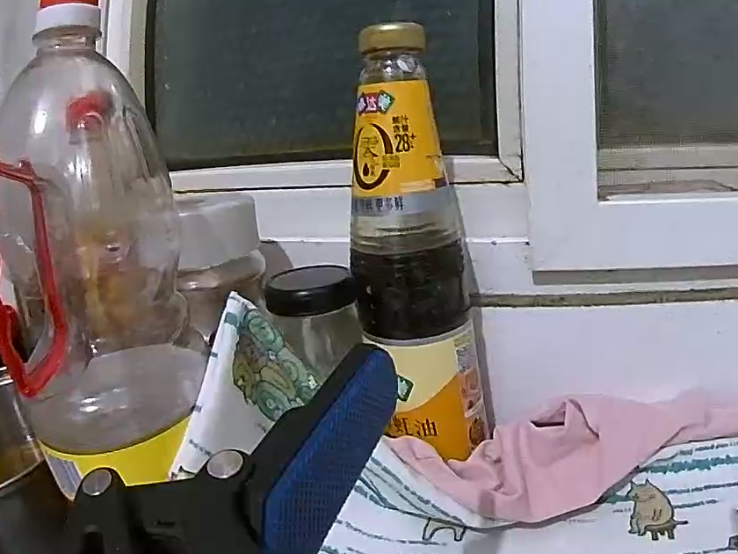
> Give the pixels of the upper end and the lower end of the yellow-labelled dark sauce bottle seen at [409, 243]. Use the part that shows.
[386, 23] and [456, 460]
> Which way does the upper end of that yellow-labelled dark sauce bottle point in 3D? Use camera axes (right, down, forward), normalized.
(-0.17, -0.97, -0.18)
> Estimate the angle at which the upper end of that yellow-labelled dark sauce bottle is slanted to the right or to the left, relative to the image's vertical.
9° to the left
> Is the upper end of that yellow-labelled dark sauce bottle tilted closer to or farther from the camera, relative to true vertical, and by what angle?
6° farther from the camera
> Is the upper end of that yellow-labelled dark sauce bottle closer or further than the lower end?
closer
